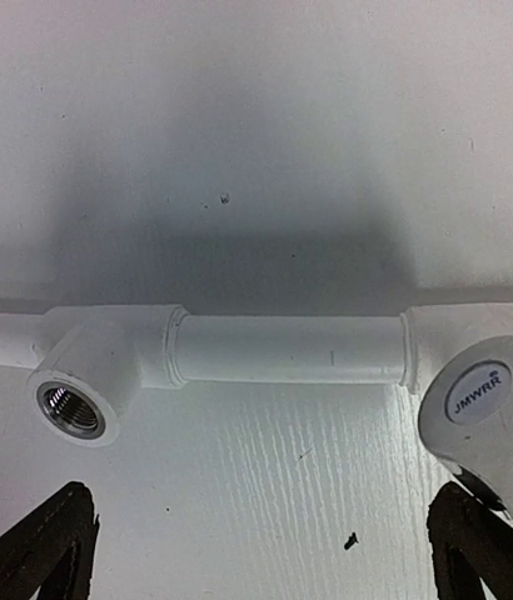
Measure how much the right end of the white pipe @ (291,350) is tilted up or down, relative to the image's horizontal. Down by 1 degree.
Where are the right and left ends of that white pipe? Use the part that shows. (407,352) and (175,346)
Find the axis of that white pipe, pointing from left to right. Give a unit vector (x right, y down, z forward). x=0.98, y=0.01, z=-0.18
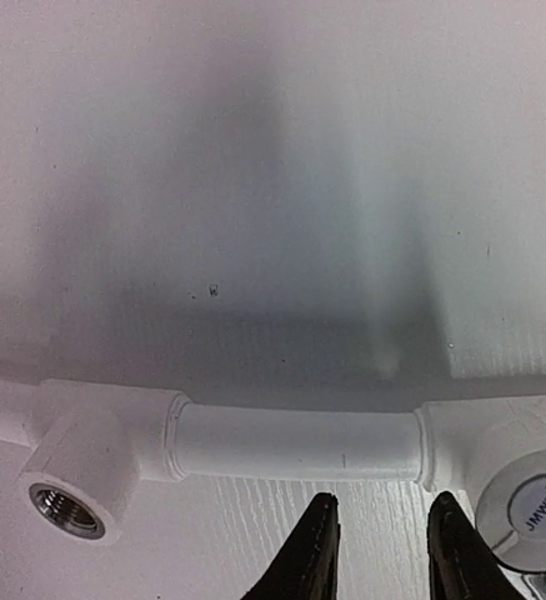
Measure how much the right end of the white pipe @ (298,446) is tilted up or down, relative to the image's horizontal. Down by 3 degrees.
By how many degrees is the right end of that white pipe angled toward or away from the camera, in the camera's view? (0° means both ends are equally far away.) Toward by 6 degrees.
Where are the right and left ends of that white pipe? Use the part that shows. (421,448) and (175,436)
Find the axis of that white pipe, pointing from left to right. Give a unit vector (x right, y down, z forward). x=0.98, y=0.04, z=-0.17
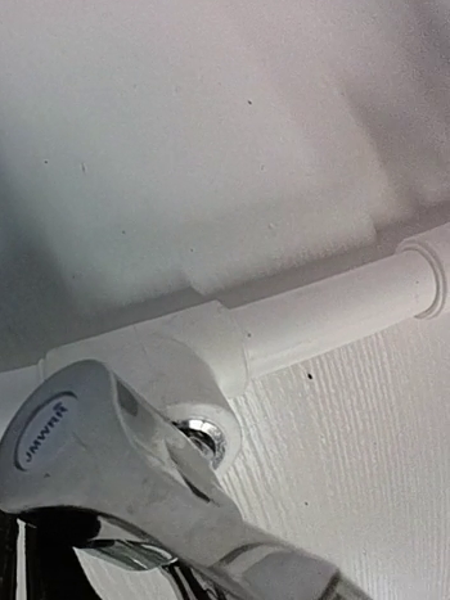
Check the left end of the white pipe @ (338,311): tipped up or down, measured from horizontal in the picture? Down.
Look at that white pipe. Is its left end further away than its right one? Nope.
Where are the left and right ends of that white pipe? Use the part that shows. (242,348) and (433,270)
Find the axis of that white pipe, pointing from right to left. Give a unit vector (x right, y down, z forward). x=-0.92, y=0.30, z=-0.26
